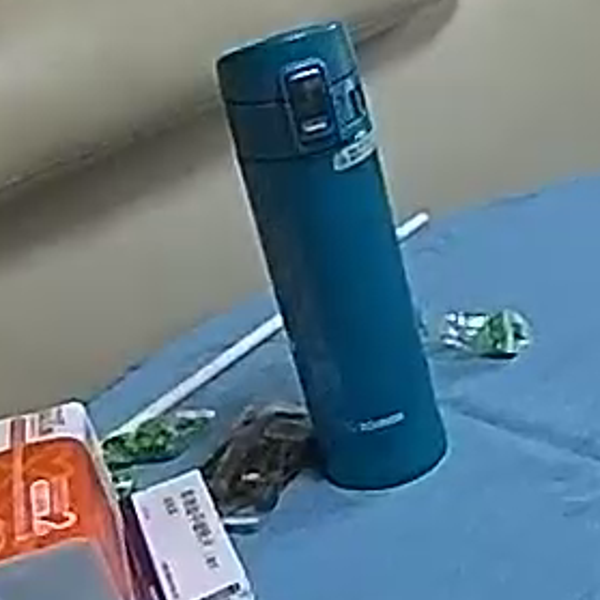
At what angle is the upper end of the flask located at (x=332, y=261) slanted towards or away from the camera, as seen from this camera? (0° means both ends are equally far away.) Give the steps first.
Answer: Ends: upper (x=280, y=32); lower (x=388, y=490)
Axis, lower to upper (right, down, forward): [-0.22, -0.87, -0.43]
Result: Towards the camera by 25°
